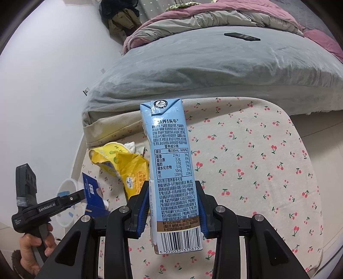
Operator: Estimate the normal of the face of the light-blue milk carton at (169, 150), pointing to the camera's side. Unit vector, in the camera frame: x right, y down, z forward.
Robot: (0.12, -0.34, -0.93)
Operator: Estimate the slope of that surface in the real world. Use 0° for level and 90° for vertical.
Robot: 30°
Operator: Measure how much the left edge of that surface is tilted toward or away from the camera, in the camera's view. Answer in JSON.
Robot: {"direction": "toward", "degrees": 6}
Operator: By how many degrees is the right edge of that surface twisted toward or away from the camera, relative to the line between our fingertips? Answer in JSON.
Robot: {"direction": "away", "degrees": 7}
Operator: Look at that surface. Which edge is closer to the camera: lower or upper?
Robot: lower
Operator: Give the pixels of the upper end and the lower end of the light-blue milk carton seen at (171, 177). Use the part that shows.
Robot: (163, 99) and (180, 253)
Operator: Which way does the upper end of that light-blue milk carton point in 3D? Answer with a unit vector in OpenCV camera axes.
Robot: (-0.11, -0.93, 0.36)
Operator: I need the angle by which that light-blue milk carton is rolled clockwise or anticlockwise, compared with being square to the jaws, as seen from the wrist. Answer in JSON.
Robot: {"direction": "anticlockwise", "degrees": 7}
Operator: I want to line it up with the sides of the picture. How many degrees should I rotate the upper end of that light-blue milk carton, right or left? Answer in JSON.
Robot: {"turn": "right", "degrees": 6}
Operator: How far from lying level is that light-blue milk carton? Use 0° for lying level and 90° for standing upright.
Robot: 15°
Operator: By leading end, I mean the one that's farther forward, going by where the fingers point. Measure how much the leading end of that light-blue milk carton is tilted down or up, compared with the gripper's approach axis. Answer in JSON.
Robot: {"direction": "up", "degrees": 59}
